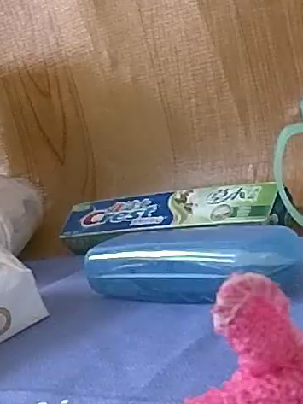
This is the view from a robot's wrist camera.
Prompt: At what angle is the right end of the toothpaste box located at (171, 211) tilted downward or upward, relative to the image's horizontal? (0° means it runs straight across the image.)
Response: 7° upward.

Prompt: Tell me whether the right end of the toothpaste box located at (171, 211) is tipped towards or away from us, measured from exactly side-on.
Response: Towards us.

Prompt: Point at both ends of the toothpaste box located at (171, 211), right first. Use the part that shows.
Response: (284, 199) and (59, 227)

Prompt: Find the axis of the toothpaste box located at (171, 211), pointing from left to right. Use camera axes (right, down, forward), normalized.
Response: [0.83, -0.11, -0.55]

